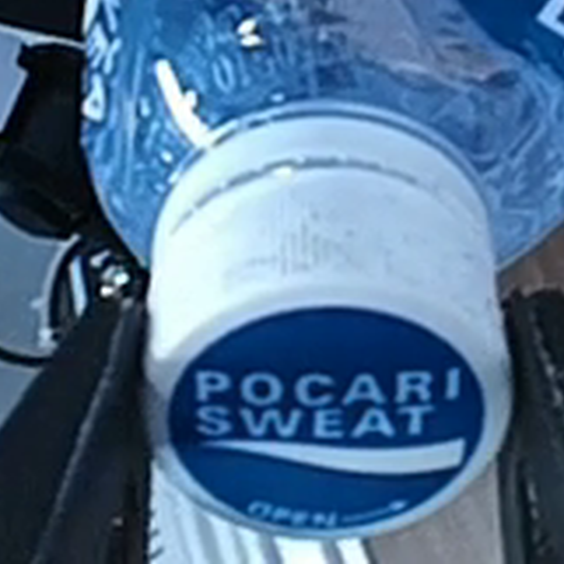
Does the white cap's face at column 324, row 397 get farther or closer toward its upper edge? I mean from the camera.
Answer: Closer.
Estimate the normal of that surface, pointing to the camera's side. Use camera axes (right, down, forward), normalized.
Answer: x=-0.02, y=0.60, z=-0.80
